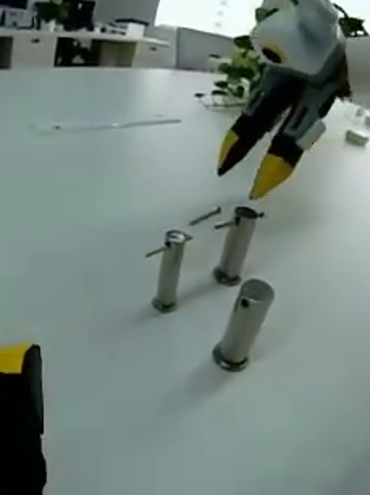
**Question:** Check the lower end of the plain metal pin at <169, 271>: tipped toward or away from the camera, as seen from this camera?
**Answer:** away from the camera

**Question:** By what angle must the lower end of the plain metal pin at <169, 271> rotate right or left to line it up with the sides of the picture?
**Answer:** turn it 9 deg right

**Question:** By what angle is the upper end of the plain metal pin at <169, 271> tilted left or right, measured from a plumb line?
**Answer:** 1 deg left

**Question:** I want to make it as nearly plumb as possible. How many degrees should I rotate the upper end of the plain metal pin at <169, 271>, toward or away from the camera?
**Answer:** turn it 1 deg away from the camera

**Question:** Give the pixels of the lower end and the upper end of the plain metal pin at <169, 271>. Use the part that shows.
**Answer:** <163, 312> and <176, 229>

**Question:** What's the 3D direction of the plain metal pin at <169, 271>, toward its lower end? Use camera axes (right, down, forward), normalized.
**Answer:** [-0.16, 0.79, 0.59]

